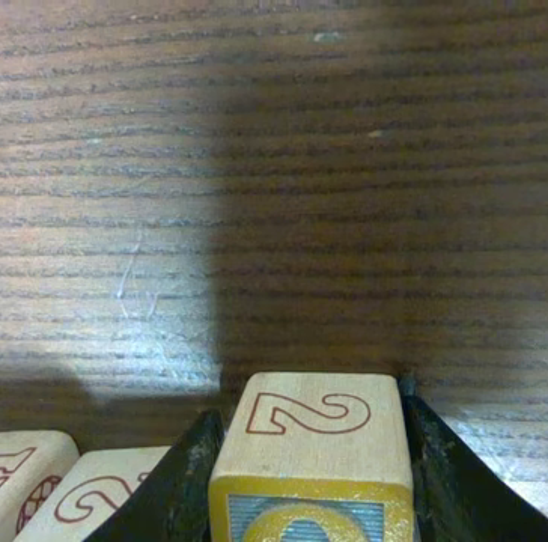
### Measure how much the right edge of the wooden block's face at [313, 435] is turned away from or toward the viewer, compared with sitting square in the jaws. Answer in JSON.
{"direction": "toward", "degrees": 3}

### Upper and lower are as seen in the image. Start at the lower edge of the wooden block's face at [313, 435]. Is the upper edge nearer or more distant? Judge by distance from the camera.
More distant

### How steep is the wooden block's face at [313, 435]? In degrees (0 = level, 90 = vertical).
86 degrees

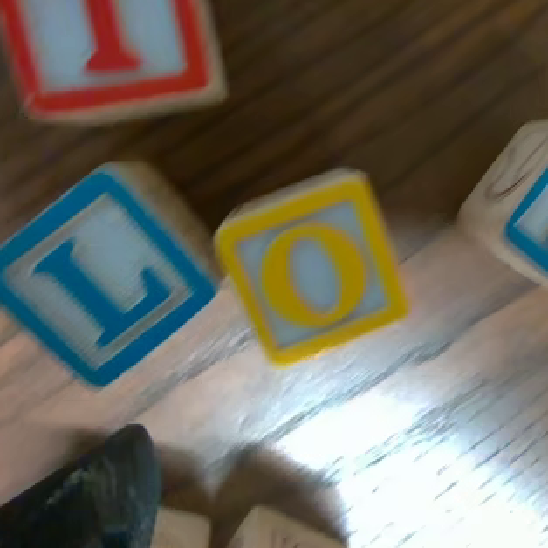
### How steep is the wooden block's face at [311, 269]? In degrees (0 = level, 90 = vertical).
2 degrees

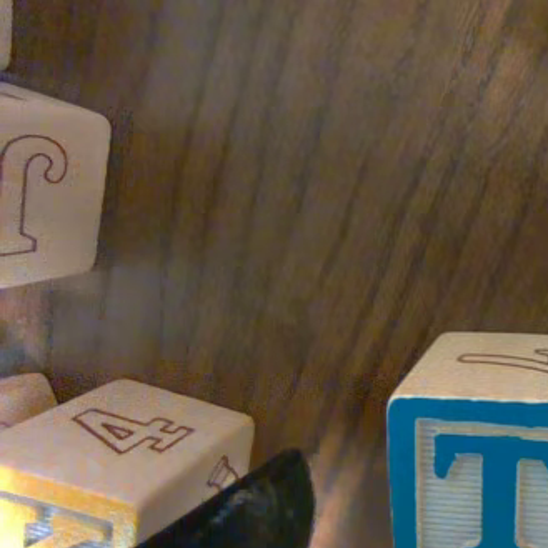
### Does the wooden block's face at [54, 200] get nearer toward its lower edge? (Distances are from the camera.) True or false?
False

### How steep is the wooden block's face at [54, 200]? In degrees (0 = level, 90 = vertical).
89 degrees

